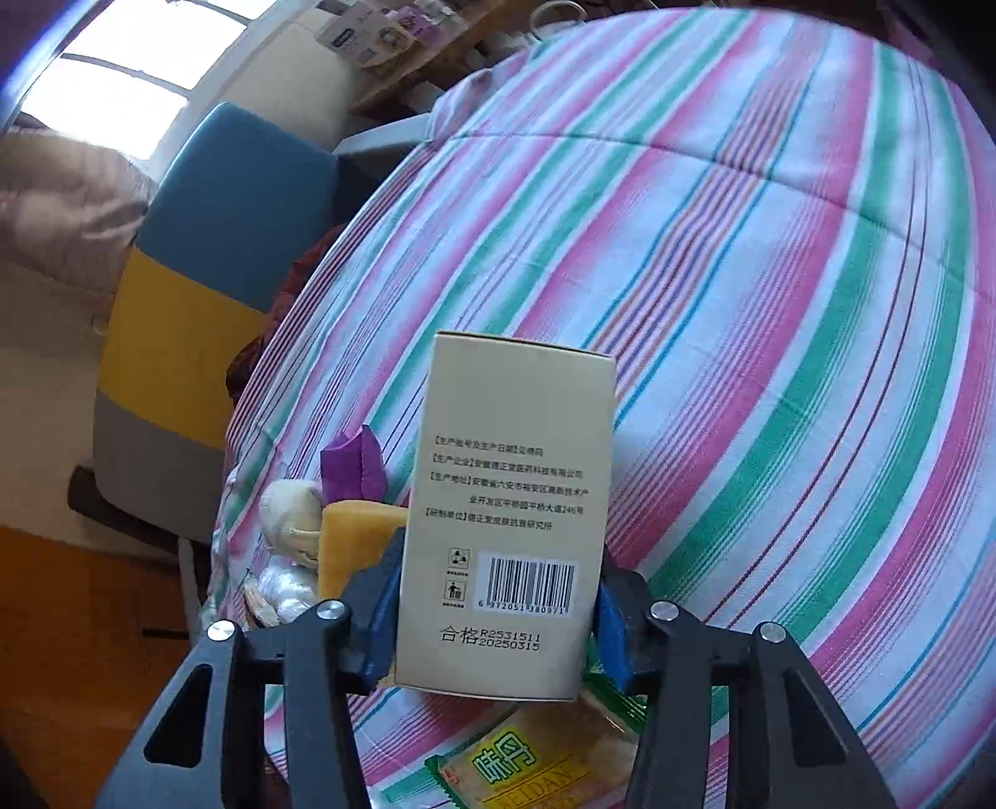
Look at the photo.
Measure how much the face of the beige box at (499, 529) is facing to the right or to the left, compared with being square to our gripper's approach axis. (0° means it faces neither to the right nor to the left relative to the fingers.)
Left by 2 degrees
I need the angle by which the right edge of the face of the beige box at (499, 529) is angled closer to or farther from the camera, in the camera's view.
Closer by 1 degree
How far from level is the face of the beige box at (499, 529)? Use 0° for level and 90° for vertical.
35 degrees
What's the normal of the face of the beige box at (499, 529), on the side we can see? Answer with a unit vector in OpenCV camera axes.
[-0.03, -0.29, -0.96]
